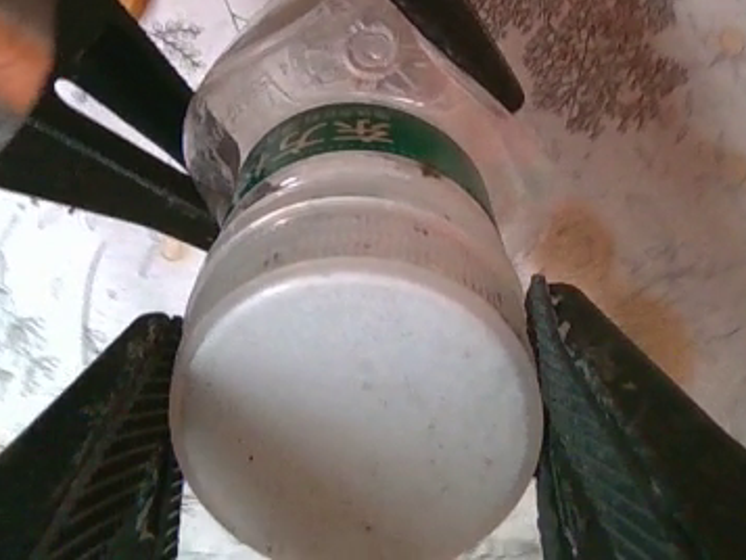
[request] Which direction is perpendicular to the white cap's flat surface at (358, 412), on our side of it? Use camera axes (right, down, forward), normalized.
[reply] [-0.02, 0.41, -0.91]
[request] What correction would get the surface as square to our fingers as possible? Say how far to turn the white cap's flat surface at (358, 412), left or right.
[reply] Turn it right by 3 degrees
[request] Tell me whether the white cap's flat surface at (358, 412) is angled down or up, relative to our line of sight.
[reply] Down
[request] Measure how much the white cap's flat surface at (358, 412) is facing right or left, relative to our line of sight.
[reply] Left by 2 degrees
